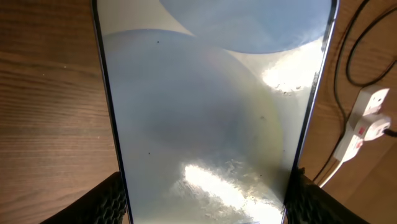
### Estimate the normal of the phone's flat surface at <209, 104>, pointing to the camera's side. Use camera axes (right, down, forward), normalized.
(-0.04, 0.38, -0.92)

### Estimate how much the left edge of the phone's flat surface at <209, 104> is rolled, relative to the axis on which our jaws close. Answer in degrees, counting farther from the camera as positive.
2

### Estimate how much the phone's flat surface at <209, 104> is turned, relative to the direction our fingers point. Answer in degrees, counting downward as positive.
-3

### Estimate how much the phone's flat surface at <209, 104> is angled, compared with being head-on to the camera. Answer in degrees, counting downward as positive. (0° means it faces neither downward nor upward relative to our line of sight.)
20

